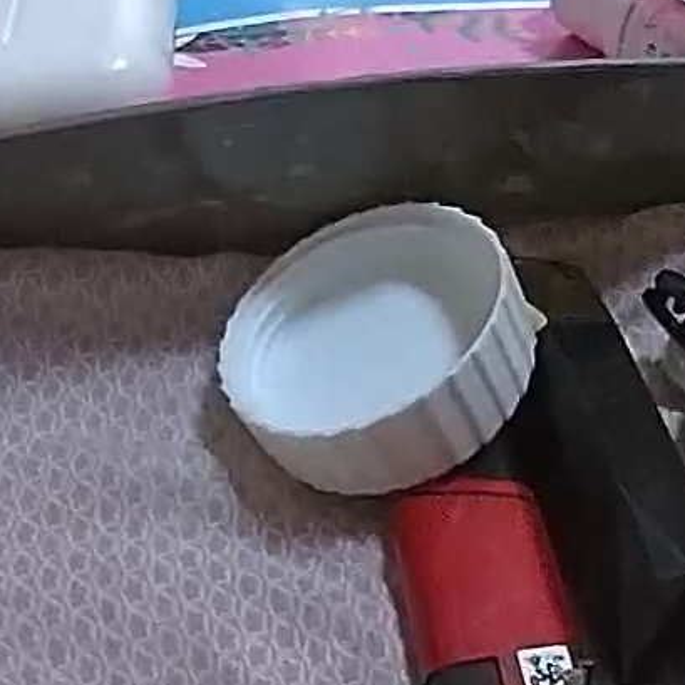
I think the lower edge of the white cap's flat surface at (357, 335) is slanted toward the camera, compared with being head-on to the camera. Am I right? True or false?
True.
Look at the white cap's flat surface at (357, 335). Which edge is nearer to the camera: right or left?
Right.
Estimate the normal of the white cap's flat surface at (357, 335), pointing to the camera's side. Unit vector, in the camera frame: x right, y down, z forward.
(-0.36, -0.63, -0.68)
